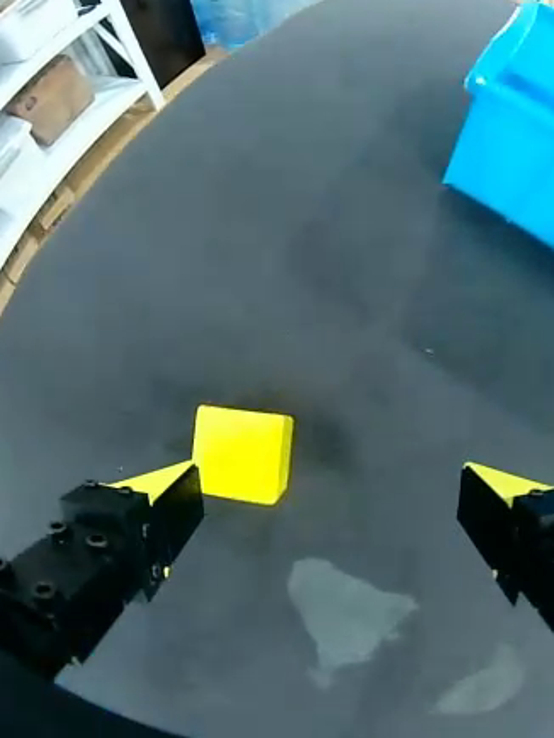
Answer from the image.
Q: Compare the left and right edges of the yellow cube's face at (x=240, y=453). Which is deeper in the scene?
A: Left
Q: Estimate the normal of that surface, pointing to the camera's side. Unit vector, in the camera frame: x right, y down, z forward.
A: (-0.10, -0.09, -0.99)
